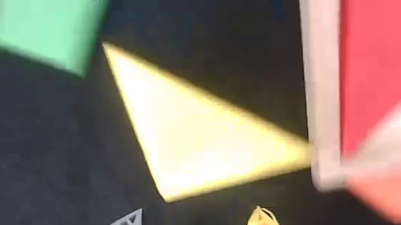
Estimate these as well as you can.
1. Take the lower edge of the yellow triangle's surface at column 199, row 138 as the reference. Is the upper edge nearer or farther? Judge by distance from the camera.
Nearer.
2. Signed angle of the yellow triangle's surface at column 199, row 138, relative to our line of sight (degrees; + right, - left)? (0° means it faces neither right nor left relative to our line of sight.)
6
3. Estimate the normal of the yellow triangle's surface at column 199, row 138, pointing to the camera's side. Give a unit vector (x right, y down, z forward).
(0.10, 0.26, -0.96)
